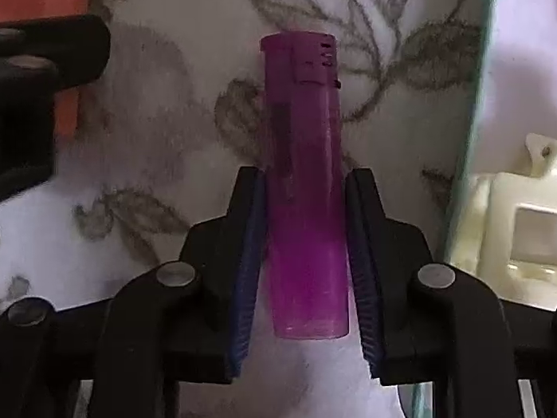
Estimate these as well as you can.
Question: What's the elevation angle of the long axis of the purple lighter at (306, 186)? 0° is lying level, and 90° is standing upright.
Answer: 6 degrees

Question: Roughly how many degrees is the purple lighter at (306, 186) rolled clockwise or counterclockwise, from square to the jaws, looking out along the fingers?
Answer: Counterclockwise by 1 degree

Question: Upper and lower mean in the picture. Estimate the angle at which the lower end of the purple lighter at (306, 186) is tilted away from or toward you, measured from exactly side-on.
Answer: Away from me by 8 degrees

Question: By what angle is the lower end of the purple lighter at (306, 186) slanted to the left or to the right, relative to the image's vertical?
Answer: To the right by 1 degree

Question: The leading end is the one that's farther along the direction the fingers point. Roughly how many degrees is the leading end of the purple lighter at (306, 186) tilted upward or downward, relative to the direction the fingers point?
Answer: Upward by 66 degrees

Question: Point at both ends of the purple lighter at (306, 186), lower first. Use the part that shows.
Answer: (308, 339) and (304, 31)

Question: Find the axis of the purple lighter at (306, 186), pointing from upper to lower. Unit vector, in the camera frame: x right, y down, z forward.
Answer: x=0.01, y=0.99, z=0.16

